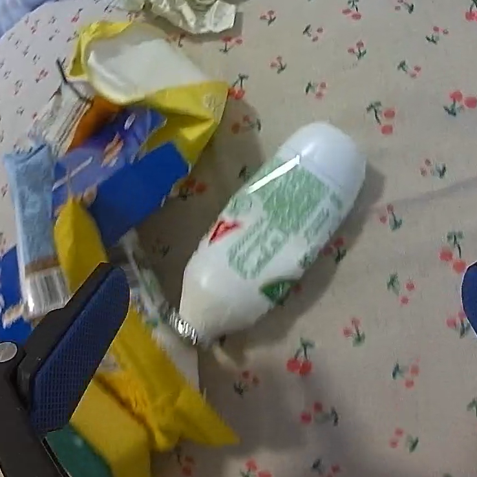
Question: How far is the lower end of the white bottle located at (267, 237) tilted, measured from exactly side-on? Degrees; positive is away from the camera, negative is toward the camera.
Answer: 1

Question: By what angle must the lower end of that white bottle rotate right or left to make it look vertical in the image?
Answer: Turn it right by 37°

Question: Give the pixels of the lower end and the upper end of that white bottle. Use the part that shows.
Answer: (188, 339) and (345, 133)

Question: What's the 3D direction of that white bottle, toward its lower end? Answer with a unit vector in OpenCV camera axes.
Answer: (-0.60, 0.79, 0.07)

